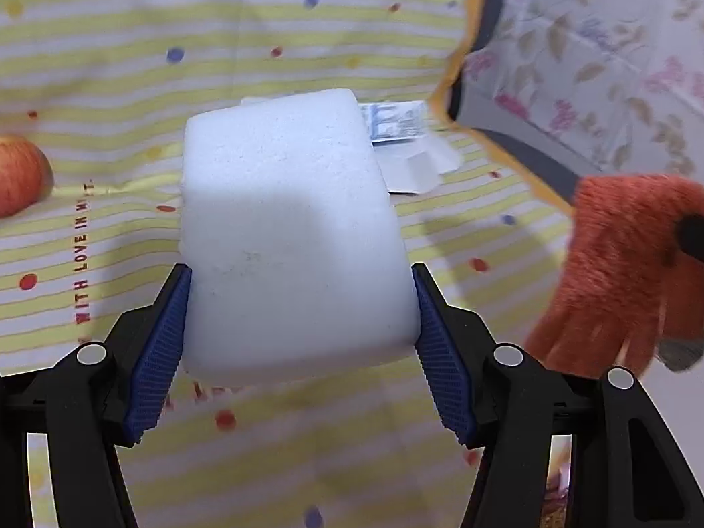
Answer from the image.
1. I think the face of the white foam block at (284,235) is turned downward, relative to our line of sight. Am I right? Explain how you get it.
Normal (right, down, forward): (-0.02, -0.52, -0.85)
Result: No.
